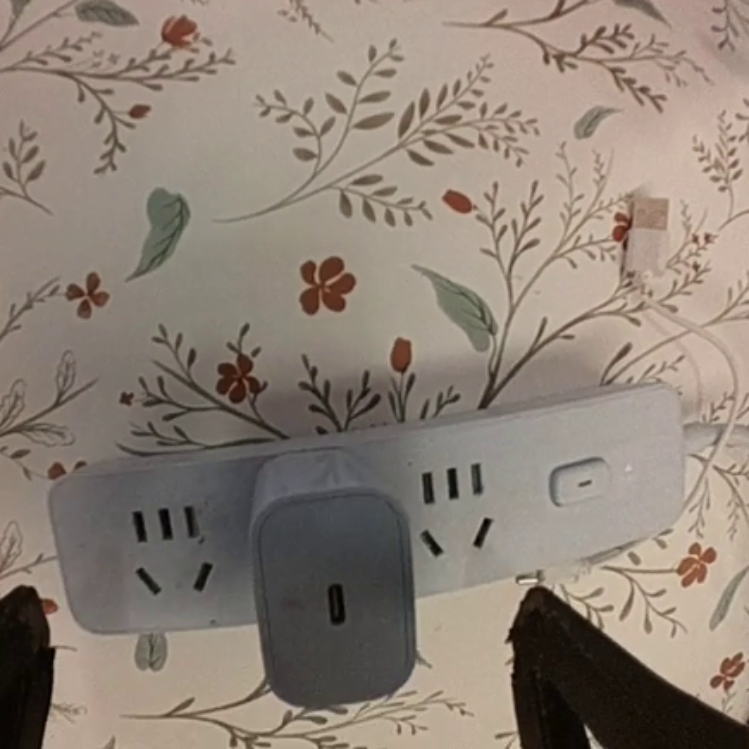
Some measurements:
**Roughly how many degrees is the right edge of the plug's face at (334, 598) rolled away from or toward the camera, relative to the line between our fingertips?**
2° away.

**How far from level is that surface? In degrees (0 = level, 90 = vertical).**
0°.

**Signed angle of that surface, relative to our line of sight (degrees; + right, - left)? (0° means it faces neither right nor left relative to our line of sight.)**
8

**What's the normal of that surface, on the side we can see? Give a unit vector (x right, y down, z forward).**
(0.19, 0.02, -0.98)

